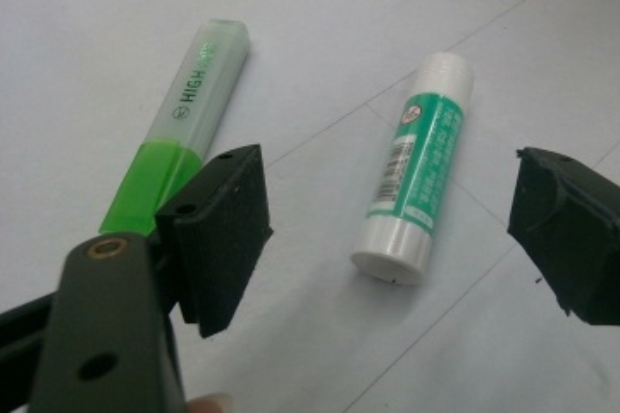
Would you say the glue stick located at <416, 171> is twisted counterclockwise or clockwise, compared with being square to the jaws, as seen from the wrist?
clockwise
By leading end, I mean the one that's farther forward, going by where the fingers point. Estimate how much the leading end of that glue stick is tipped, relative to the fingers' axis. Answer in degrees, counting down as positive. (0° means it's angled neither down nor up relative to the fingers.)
-45
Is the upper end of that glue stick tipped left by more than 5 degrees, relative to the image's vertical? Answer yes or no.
no
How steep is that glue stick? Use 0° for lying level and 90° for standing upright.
1 degree
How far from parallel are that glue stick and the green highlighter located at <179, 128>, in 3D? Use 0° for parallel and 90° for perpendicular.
8 degrees
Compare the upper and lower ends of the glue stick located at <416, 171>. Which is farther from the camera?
the upper end
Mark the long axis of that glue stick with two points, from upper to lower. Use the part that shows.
<451, 54> and <383, 280>
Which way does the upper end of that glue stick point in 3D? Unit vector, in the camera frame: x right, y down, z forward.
[0.36, -0.85, 0.39]
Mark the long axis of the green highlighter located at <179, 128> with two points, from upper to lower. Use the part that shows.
<240, 21> and <118, 238>
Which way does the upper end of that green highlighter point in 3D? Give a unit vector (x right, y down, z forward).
[0.25, -0.85, 0.46]
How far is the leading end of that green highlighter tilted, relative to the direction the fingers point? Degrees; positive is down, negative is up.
-43
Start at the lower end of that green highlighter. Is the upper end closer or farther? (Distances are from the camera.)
farther
